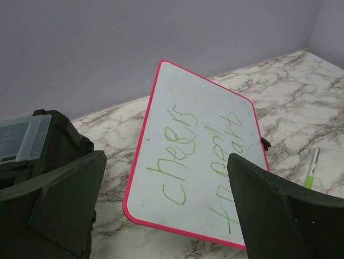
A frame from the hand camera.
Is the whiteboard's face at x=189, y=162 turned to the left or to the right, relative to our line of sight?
Right.

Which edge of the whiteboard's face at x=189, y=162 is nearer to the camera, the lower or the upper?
Lower.

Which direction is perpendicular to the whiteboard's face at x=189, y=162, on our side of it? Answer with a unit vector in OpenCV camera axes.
(0.42, -0.59, -0.69)

